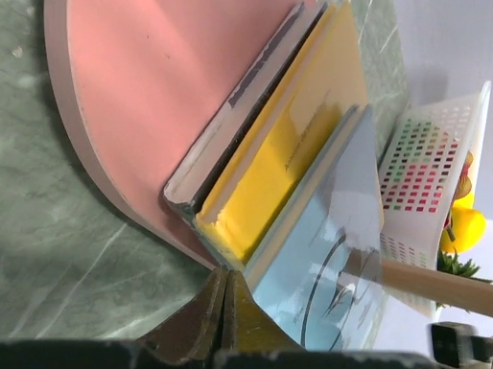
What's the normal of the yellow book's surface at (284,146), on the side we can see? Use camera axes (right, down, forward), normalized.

(0.80, 0.13, -0.59)

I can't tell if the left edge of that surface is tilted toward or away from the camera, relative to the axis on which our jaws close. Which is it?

toward the camera

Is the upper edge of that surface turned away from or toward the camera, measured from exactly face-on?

toward the camera

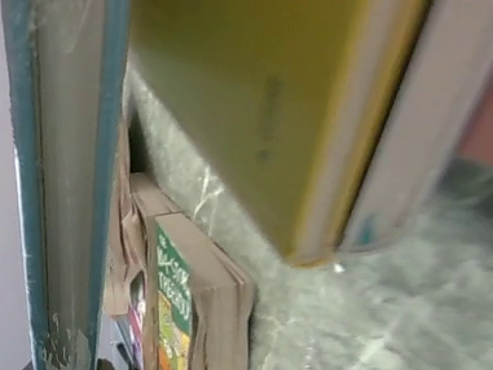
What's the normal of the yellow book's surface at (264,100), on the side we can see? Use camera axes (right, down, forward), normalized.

(-0.89, 0.14, -0.43)

